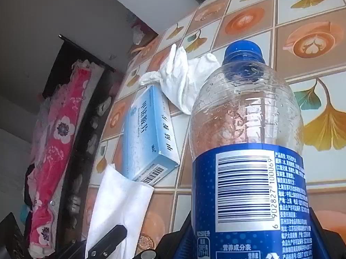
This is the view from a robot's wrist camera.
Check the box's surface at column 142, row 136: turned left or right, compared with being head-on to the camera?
Left.

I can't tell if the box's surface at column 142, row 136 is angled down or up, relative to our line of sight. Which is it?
Up.

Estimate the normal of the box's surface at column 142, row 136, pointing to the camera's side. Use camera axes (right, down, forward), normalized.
[-0.73, -0.43, -0.53]

